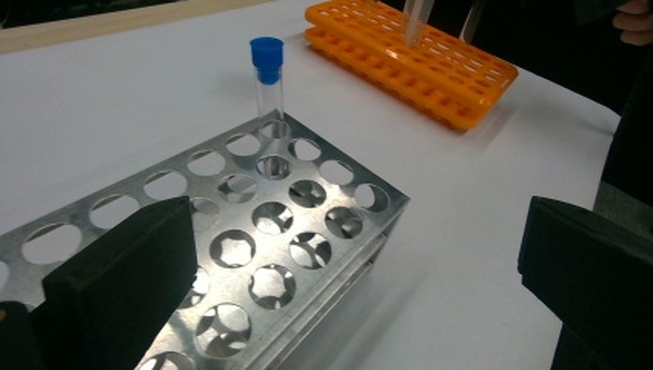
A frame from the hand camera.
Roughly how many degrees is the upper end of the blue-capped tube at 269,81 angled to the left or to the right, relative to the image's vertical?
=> left by 5 degrees
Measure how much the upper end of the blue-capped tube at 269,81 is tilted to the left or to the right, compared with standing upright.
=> left by 7 degrees
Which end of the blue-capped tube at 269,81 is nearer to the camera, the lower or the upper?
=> upper
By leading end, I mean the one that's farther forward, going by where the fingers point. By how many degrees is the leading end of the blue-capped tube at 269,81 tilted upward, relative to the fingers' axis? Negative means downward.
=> -59
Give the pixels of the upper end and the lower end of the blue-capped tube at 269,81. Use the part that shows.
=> 265,37 and 272,121
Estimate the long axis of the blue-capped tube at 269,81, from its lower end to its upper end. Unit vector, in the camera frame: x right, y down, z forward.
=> [0.06, -0.65, -0.76]
